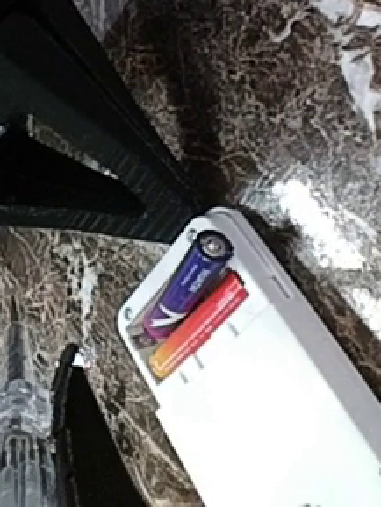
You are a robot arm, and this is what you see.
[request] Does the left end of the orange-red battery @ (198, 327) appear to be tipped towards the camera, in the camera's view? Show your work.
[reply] Ends: left (151, 372); right (243, 281)
Axis, right to left (right, down, forward): [-0.57, 0.66, 0.49]
Result: no
